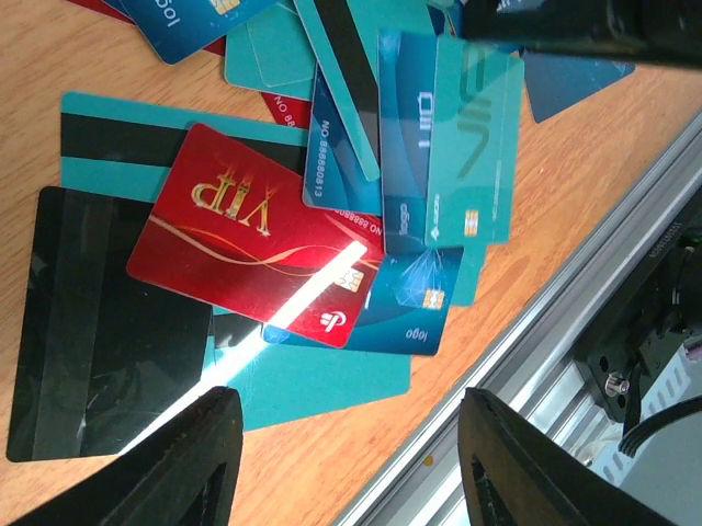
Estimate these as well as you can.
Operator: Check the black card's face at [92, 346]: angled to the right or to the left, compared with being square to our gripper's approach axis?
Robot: Right.
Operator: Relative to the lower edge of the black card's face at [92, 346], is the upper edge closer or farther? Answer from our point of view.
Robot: Closer.
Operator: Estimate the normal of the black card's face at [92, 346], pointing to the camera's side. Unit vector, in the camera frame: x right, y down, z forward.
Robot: x=0.46, y=0.16, z=-0.88
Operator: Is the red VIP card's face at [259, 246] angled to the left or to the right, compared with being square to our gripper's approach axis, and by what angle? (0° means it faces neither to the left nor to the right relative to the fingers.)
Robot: 28 deg right.
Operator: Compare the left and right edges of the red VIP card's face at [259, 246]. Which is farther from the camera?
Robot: Right.
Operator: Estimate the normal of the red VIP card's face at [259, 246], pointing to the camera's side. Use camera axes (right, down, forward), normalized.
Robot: x=0.45, y=0.15, z=-0.88
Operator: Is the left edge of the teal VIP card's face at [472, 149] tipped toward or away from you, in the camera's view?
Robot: Toward.
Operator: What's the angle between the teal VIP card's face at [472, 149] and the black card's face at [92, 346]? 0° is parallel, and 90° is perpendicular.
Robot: 4 deg.
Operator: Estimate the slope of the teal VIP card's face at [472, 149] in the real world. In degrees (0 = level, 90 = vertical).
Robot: 3 deg.
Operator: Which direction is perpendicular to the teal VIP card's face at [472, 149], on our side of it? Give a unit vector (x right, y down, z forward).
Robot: x=0.51, y=0.18, z=-0.84
